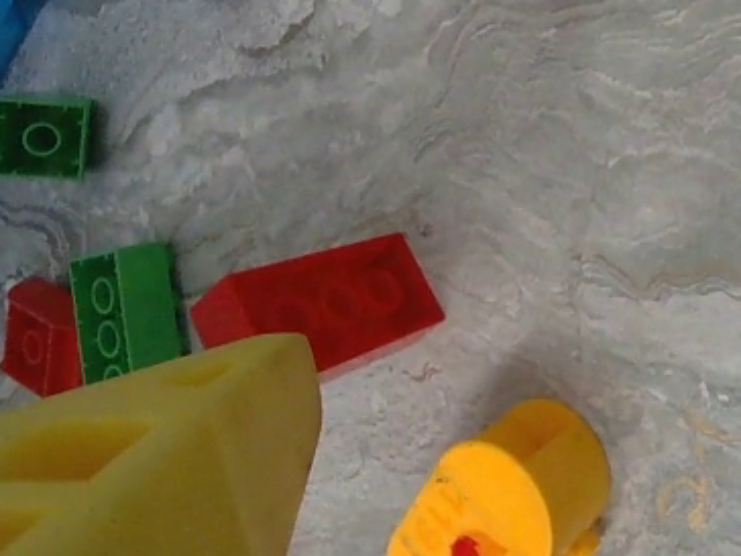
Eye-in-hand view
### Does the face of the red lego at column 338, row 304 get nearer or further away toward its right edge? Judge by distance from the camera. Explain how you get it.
Normal (right, down, forward): x=0.57, y=-0.45, z=-0.69
Result: Further away.

